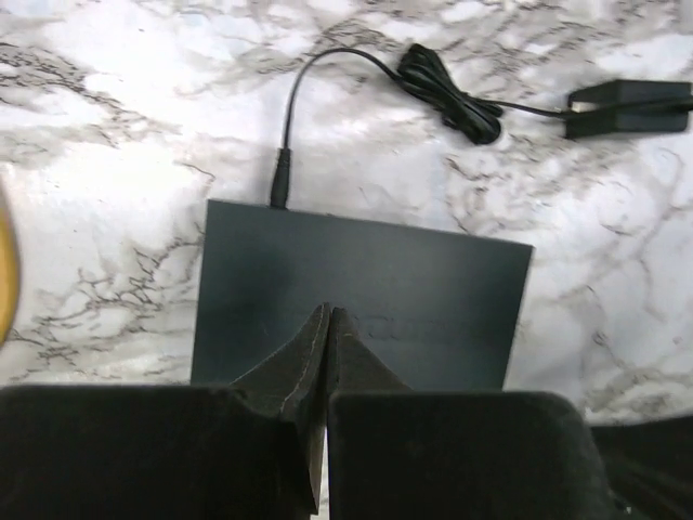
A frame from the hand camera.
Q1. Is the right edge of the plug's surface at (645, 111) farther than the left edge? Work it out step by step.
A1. Normal (right, down, forward): [0.21, 0.22, -0.95]
Result: yes

